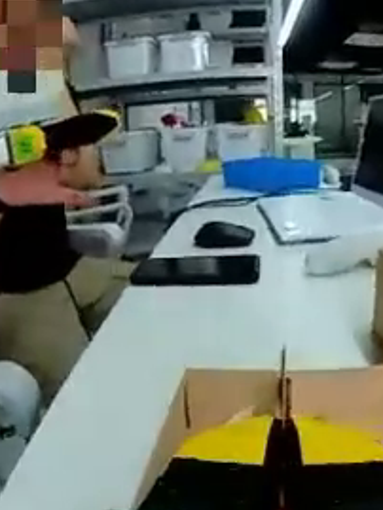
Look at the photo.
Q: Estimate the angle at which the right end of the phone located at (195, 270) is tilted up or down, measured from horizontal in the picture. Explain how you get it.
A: Ends: right (259, 268); left (131, 272)
Result: up by 1 degree
